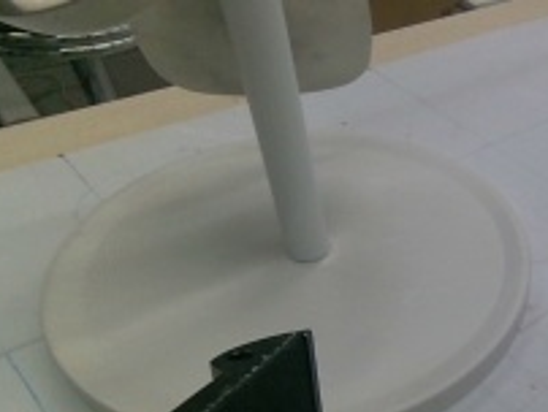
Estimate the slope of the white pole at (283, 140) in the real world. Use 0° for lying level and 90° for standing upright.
87°.
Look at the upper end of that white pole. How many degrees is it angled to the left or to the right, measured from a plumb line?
0°.
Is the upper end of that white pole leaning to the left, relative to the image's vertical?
Yes.
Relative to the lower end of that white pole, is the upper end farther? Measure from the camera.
No.
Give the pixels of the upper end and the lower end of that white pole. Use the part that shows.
(253, 0) and (309, 262)
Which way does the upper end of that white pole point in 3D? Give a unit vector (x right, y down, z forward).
(-0.16, -0.83, -0.54)
